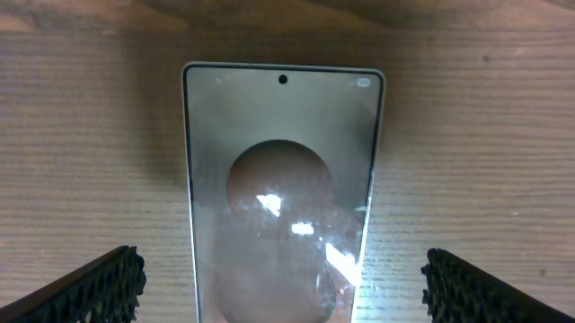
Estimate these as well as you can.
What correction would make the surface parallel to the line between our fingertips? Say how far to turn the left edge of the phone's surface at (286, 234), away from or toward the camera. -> turn it 1 deg away from the camera
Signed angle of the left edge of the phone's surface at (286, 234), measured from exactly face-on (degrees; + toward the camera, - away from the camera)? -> 0
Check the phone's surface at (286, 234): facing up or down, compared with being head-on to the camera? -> down
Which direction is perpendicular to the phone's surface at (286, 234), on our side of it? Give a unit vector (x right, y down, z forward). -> (0.00, 0.31, -0.95)
